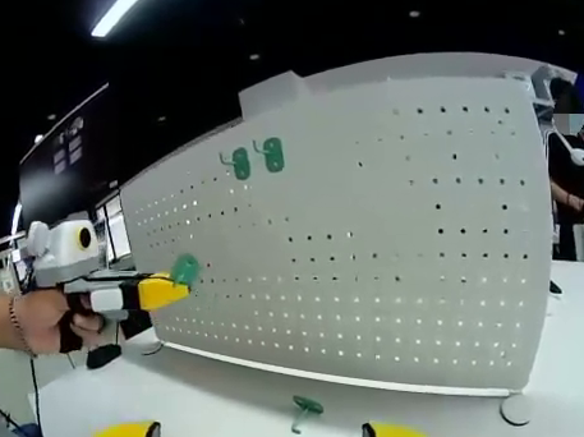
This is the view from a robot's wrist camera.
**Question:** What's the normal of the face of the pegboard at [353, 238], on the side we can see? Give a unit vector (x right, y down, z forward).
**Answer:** (-0.45, 0.10, -0.89)

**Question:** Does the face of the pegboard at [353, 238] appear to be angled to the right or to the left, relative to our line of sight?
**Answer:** To the left.

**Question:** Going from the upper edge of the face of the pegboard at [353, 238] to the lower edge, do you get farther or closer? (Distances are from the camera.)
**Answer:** Farther.

